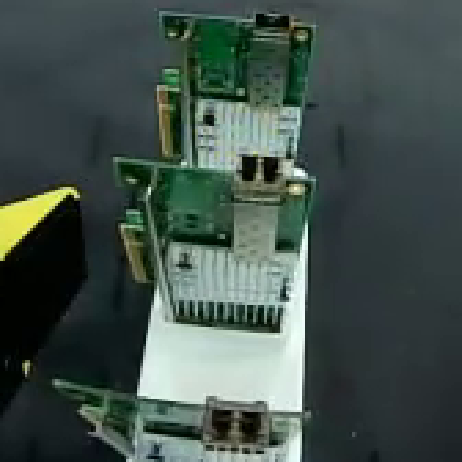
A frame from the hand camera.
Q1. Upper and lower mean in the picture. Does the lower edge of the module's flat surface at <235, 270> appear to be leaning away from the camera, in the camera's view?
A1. yes

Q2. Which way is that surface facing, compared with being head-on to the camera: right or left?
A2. left

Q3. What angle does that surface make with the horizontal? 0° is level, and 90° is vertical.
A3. 86 degrees

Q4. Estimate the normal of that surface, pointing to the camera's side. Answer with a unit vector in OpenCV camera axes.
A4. (-0.08, 0.83, -0.56)

